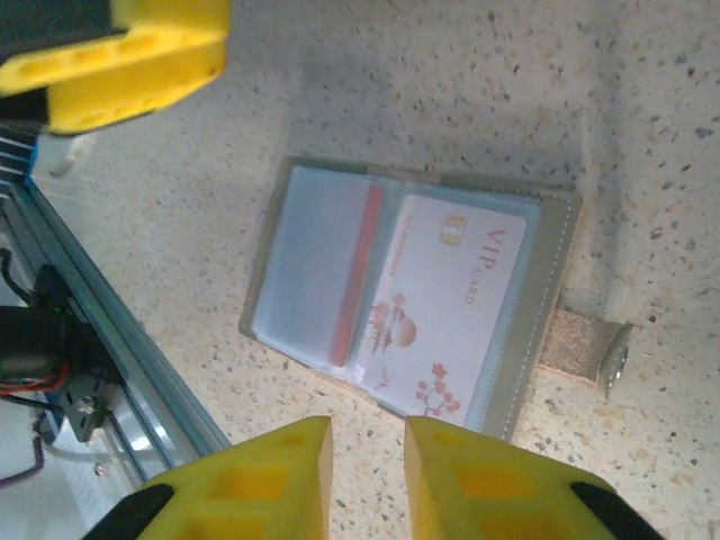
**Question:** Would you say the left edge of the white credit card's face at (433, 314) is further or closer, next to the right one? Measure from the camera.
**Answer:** further

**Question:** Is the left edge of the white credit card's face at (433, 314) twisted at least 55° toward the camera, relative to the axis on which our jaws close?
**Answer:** nope

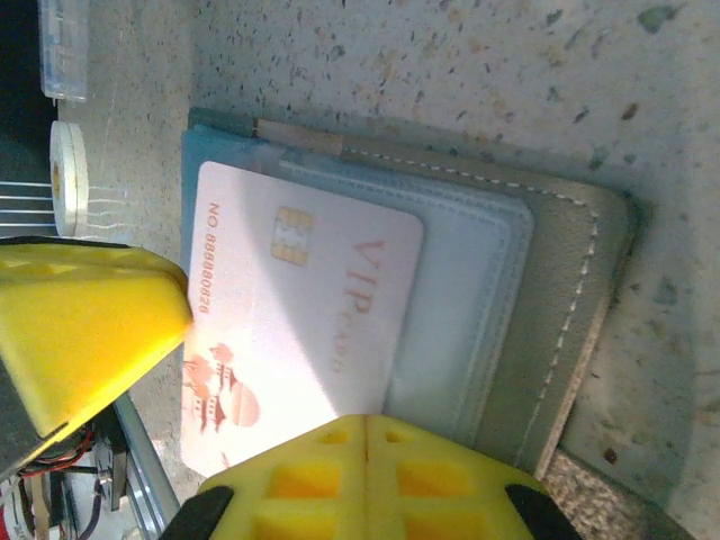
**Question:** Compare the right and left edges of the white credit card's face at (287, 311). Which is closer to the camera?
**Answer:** right

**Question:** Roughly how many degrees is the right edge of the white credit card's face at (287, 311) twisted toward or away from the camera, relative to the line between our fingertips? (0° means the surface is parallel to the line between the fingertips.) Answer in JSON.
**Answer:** {"direction": "toward", "degrees": 28}

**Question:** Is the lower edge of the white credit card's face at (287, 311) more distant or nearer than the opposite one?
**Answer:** more distant

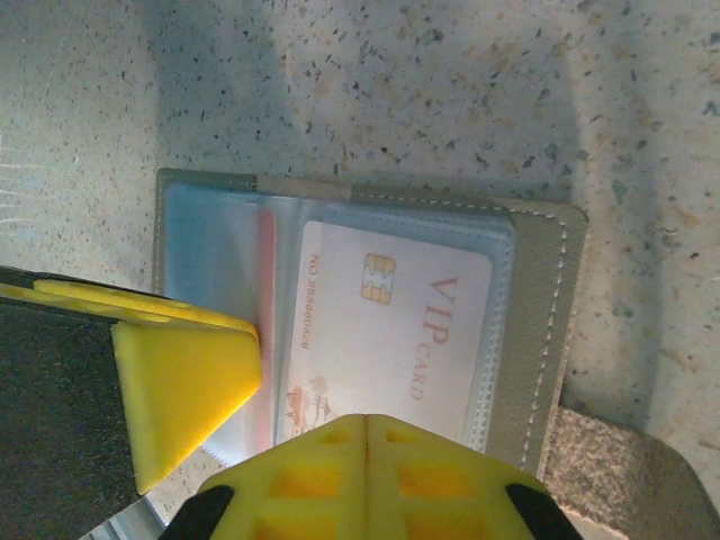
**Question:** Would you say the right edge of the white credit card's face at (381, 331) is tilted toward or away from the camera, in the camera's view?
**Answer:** toward

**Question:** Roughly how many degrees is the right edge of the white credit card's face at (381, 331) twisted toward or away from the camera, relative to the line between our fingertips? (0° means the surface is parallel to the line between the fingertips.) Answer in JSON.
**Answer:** {"direction": "toward", "degrees": 37}

